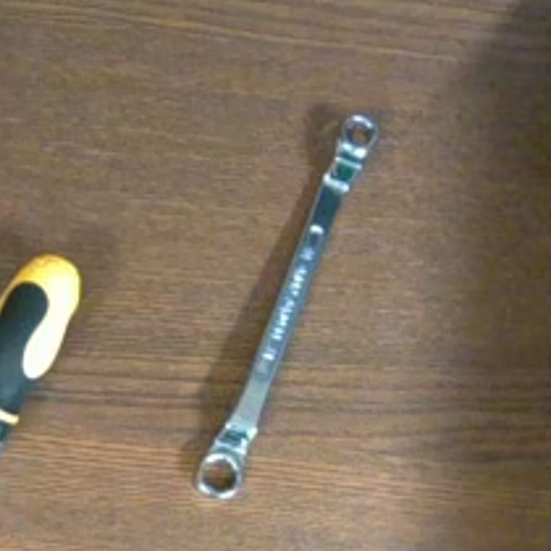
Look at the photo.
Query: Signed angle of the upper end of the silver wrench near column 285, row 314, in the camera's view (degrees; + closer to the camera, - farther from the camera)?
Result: -17
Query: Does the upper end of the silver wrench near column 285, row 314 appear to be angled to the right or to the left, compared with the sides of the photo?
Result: right
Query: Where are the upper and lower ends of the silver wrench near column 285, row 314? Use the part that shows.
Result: column 362, row 115 and column 213, row 497
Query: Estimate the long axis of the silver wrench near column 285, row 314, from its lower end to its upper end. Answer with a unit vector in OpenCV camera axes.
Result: x=0.33, y=-0.89, z=0.32
